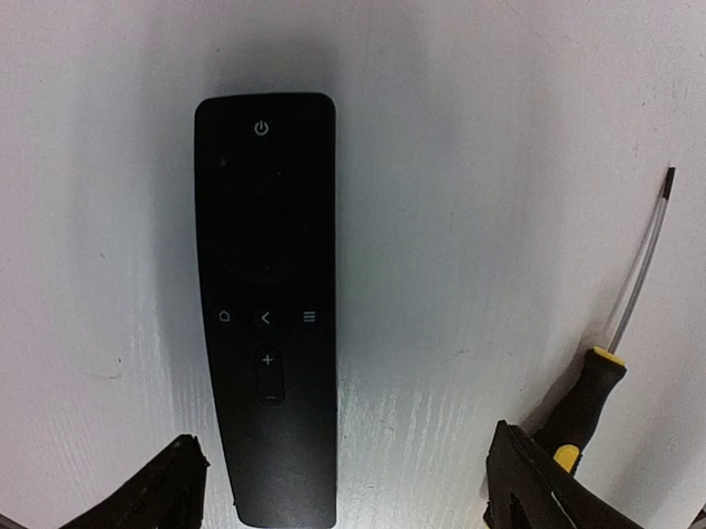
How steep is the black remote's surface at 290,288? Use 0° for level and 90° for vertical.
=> 0 deg
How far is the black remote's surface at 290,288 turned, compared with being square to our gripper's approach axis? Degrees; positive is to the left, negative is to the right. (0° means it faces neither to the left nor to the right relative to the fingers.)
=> 0
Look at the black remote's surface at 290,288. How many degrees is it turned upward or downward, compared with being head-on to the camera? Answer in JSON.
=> {"direction": "down", "degrees": 16}
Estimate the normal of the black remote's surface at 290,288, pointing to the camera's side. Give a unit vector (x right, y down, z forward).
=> x=0.04, y=0.21, z=-0.98
